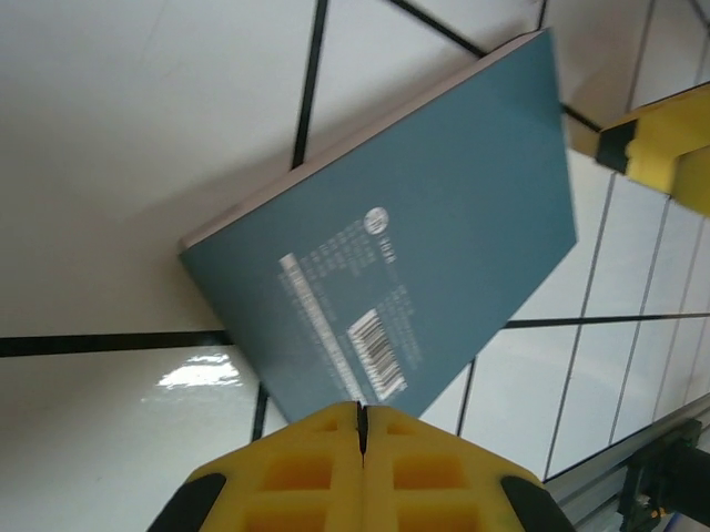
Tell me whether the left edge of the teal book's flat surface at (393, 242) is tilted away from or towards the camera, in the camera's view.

Towards the camera

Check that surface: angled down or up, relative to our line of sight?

Down

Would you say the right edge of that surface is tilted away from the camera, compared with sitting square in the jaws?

Yep

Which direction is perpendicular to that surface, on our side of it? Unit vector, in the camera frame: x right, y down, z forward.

[0.61, 0.18, -0.77]

